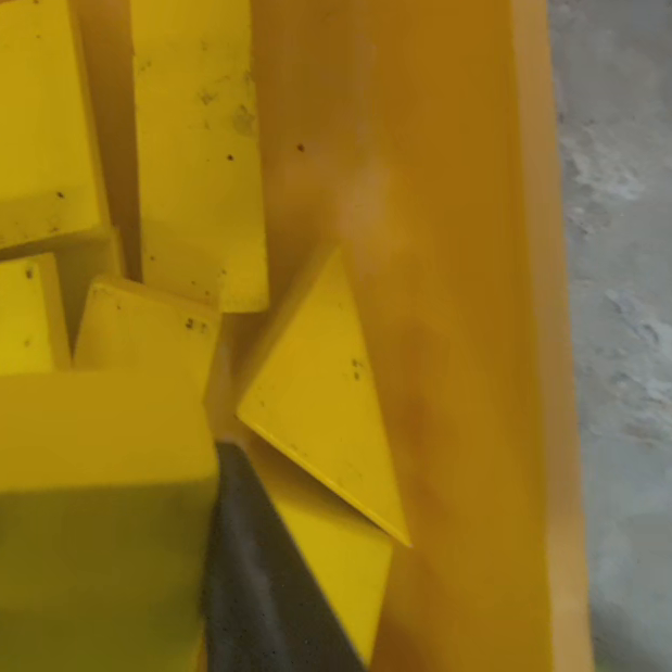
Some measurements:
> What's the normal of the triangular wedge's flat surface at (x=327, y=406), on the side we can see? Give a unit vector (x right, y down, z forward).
[0.14, 0.20, -0.97]
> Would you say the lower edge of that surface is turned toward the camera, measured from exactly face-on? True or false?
False
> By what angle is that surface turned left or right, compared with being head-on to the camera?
Right by 7°
